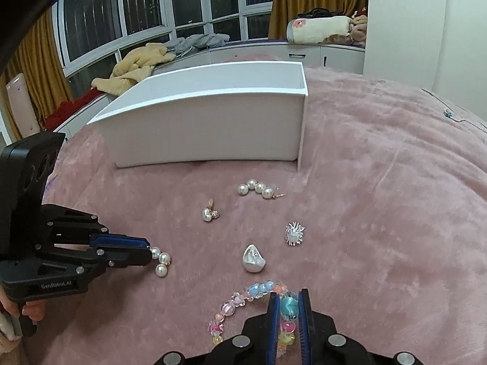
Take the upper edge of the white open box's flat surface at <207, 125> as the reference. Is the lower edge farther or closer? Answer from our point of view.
farther

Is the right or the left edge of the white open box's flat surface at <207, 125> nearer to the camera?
the right edge

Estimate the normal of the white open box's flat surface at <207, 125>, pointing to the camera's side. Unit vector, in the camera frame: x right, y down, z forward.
(-0.14, 0.74, -0.65)

